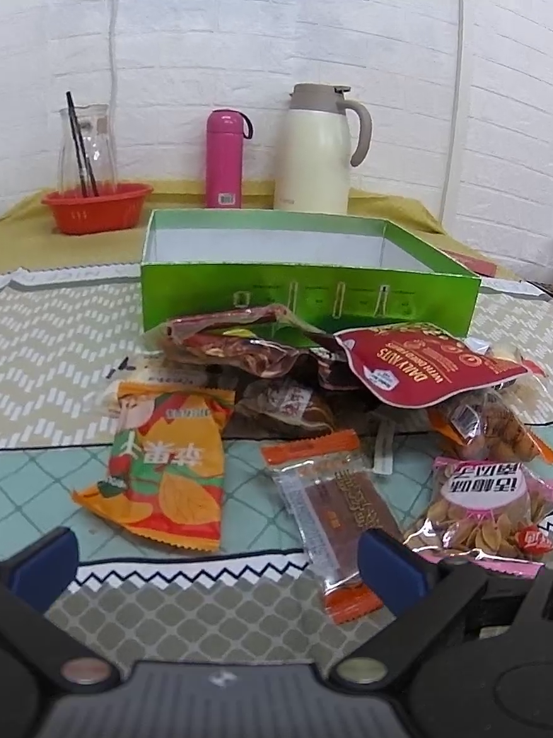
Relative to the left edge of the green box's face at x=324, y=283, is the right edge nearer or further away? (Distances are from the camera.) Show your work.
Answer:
Normal (right, down, forward): [0.19, 0.51, -0.84]
Result: further away
